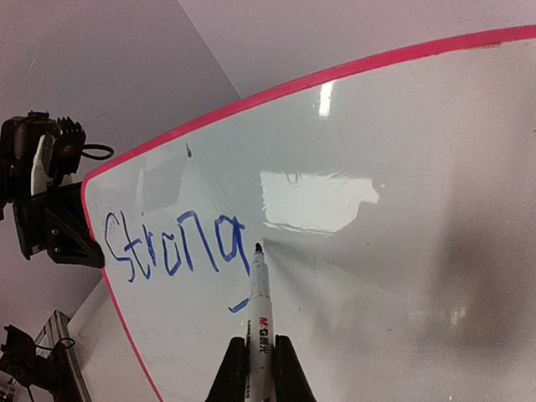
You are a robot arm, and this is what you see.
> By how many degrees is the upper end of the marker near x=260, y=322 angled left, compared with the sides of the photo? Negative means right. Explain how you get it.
Ends: upper x=259, y=243; lower x=260, y=401
Result: 0
